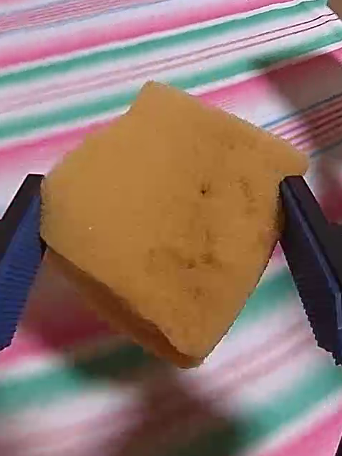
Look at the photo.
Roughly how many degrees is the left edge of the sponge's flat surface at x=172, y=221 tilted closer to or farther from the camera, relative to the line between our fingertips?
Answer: 4° closer.
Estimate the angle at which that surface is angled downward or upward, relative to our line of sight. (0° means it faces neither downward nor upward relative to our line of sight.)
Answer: 24° up.
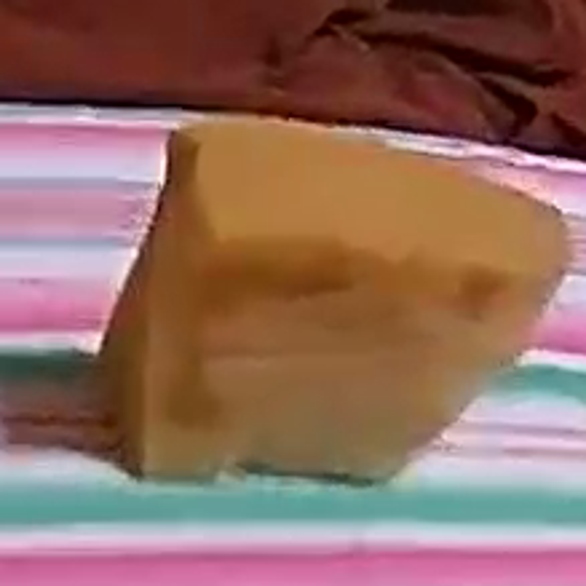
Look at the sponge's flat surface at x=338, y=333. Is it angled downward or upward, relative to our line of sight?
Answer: Down.
